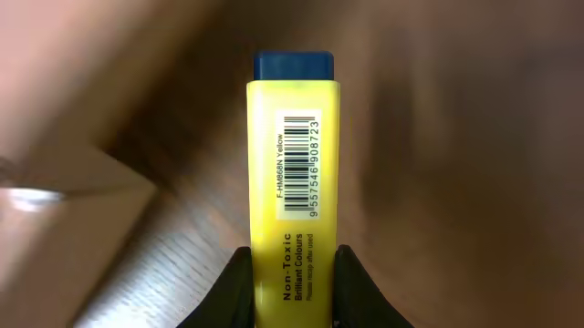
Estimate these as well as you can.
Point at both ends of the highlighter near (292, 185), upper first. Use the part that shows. (289, 51) and (294, 327)
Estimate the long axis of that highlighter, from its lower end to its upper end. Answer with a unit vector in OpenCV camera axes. (-0.02, -0.99, -0.13)
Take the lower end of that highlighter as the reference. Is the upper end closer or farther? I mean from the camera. closer
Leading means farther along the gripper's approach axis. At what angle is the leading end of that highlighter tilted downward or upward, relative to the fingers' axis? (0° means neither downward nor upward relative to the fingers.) 73° up
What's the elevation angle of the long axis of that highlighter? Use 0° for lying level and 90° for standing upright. 8°
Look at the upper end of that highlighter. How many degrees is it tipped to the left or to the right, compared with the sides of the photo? 1° left
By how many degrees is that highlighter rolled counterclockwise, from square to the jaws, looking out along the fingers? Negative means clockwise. 1
